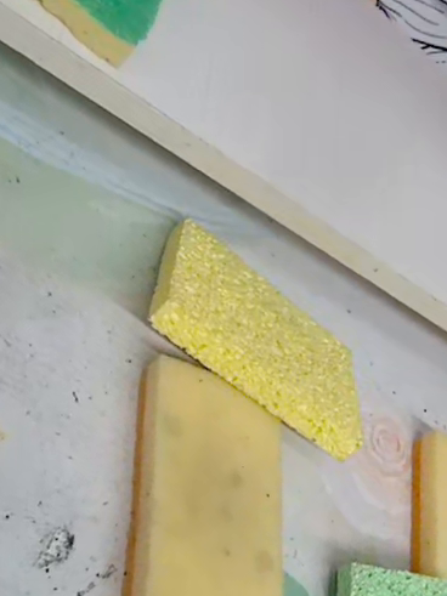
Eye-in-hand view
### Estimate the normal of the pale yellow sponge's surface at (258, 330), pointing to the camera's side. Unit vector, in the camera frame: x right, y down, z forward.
(0.64, -0.62, -0.47)

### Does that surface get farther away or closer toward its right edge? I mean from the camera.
Farther away

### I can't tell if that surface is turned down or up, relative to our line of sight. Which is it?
Up

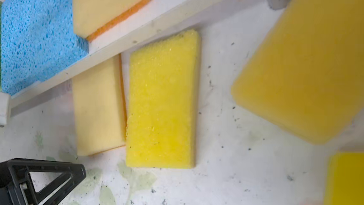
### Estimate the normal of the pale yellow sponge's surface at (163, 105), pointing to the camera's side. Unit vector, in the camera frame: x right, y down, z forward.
(-0.38, -0.28, -0.88)

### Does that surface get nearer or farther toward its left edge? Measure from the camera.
Farther

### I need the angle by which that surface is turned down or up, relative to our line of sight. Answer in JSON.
{"direction": "up", "degrees": 17}

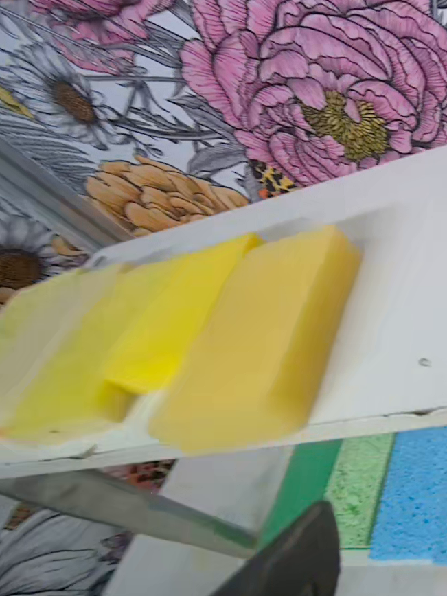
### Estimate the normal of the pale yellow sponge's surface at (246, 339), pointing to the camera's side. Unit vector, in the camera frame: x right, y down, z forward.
(-0.68, -0.59, -0.43)

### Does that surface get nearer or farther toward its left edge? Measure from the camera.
Farther

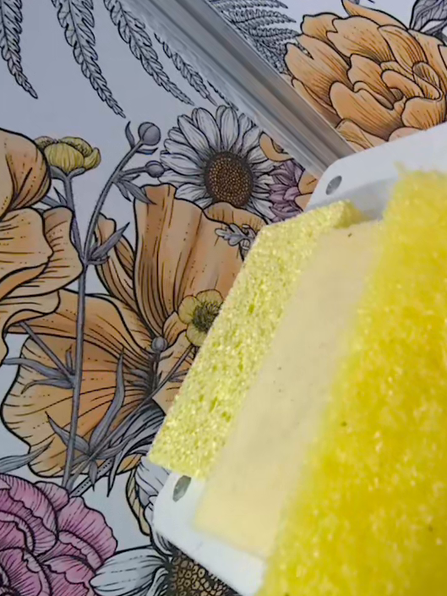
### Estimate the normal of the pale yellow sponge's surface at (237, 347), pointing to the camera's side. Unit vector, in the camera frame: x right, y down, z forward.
(-0.80, -0.51, -0.32)

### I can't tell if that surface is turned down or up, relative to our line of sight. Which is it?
Up

